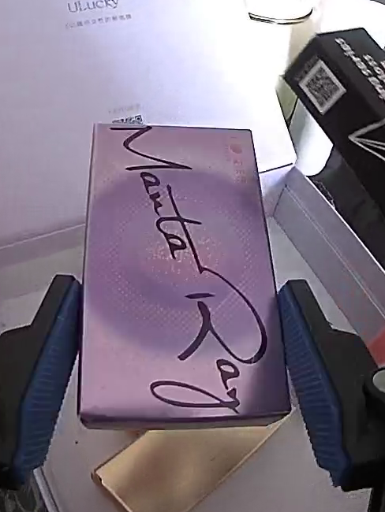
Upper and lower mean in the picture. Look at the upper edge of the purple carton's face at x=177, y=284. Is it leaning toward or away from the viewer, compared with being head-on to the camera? away from the viewer
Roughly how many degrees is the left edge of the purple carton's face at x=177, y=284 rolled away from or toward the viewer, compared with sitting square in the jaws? toward the viewer by 7°
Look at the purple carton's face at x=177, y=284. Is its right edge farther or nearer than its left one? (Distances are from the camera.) farther
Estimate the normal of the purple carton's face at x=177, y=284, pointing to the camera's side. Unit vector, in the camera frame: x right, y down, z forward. (0.16, -0.43, -0.89)
